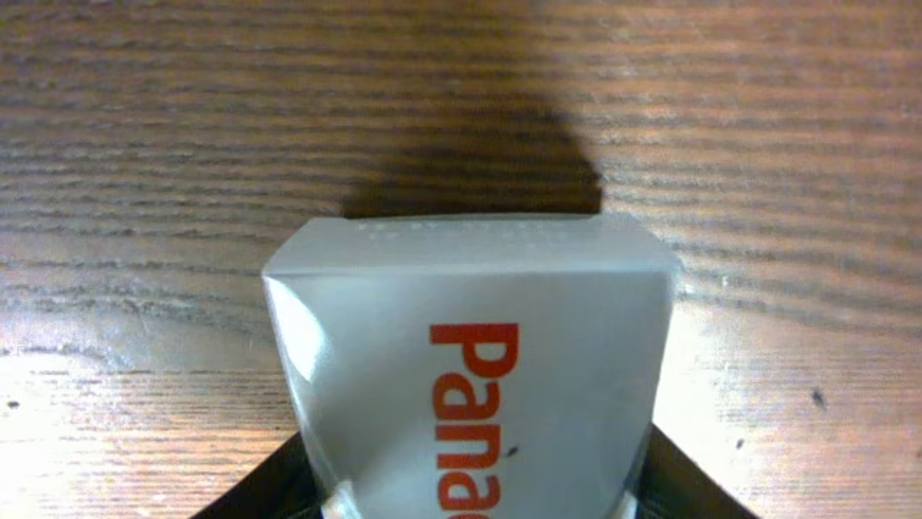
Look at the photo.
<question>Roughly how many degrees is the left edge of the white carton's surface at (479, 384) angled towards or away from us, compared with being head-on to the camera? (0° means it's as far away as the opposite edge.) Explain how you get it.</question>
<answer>Normal (right, down, forward): x=0.00, y=0.33, z=-0.94
Result: 2 degrees towards us.</answer>
